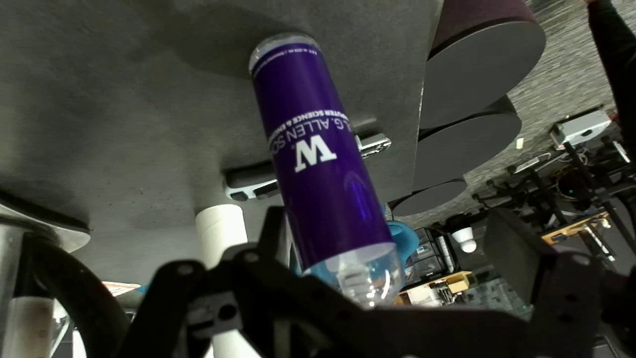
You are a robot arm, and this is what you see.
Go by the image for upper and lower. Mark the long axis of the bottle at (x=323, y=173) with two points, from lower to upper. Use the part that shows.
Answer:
(x=367, y=310) and (x=279, y=34)
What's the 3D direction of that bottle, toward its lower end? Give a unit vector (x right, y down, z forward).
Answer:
[0.28, 0.89, -0.37]
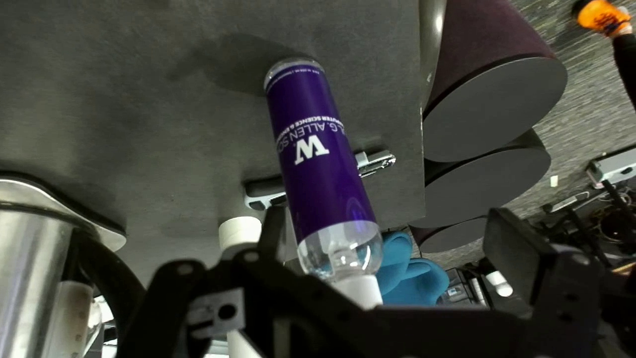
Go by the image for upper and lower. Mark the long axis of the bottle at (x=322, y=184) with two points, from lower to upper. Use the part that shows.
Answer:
(x=357, y=311) and (x=287, y=59)
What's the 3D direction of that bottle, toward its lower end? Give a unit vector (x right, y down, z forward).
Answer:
[0.23, 0.84, -0.50]
